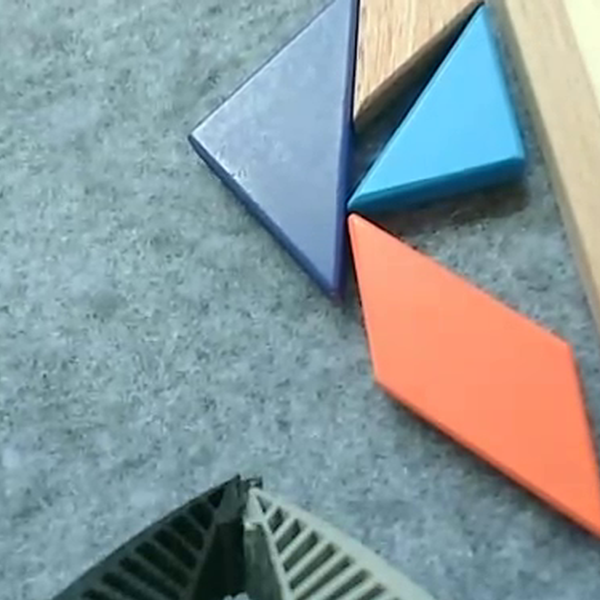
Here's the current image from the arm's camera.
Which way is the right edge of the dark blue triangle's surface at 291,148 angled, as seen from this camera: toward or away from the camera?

toward the camera

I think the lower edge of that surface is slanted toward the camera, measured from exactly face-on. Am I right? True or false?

true

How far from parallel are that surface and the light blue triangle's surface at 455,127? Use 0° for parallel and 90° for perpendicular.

3°

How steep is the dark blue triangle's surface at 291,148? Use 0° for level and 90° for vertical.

1°

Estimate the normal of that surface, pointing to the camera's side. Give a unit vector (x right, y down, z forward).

x=-0.21, y=-0.25, z=-0.95

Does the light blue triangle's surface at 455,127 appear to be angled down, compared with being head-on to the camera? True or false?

false

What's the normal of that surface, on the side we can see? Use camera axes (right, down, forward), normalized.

x=-0.22, y=-0.30, z=-0.93

